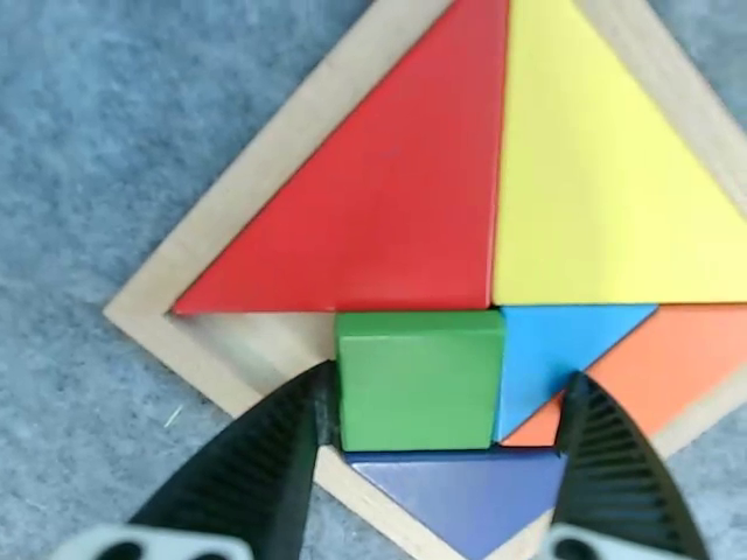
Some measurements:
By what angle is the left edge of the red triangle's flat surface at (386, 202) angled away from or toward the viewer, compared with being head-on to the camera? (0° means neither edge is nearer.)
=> 0 degrees
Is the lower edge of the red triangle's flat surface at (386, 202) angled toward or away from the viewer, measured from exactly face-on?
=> away
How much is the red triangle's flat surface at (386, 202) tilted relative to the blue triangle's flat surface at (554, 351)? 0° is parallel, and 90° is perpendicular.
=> 2 degrees
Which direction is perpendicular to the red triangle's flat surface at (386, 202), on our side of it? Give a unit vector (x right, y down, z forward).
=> [-0.02, 0.35, -0.94]
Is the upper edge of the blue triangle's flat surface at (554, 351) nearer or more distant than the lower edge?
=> nearer
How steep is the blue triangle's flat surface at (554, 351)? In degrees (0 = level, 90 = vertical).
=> 2 degrees
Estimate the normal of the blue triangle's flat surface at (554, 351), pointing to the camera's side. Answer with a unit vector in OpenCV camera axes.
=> [0.02, 0.35, -0.94]
